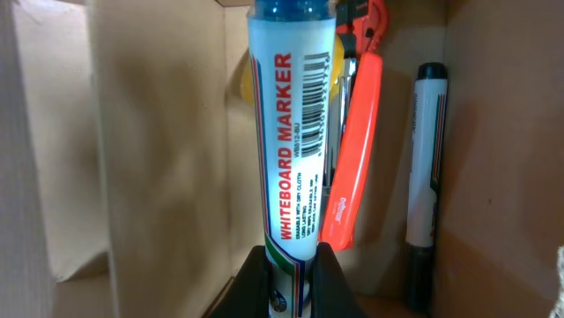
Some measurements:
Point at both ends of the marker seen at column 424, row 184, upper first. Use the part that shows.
column 432, row 62 and column 415, row 310
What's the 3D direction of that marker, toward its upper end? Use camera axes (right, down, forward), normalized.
(-0.03, -0.98, -0.18)
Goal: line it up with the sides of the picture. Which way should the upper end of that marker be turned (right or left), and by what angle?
Turn it 4° left
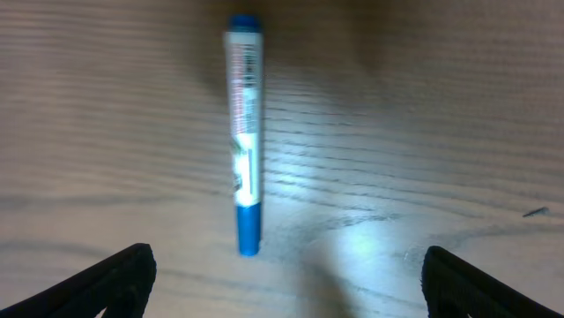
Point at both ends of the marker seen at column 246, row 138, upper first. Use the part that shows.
column 243, row 15 and column 249, row 255
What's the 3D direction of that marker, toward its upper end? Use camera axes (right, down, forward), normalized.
(0.03, -0.92, -0.39)
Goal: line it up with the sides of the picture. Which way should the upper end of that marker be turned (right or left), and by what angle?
Turn it 1° right
